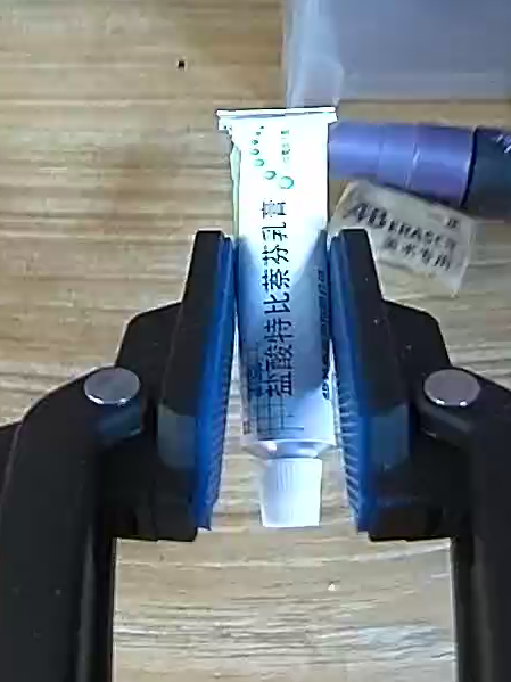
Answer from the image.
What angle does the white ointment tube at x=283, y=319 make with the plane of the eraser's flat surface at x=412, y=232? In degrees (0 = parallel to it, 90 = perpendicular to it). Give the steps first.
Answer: Ends: upper x=273, y=109; lower x=295, y=527
Axis, lower to upper (right, down, forward): [-0.04, -1.00, 0.03]
Other normal: [0.02, -0.37, -0.93]
Result: 20°
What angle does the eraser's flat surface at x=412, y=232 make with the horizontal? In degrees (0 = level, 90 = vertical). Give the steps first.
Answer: Normal (right, down, forward): [0.02, -0.37, -0.93]
Up: [0.02, -0.38, -0.92]
Result: 1°
